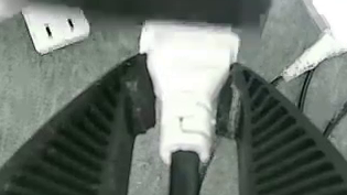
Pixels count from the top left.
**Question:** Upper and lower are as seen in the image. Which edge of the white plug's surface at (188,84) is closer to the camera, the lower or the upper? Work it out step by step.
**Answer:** Normal (right, down, forward): [0.07, -0.49, -0.87]
Result: Lower

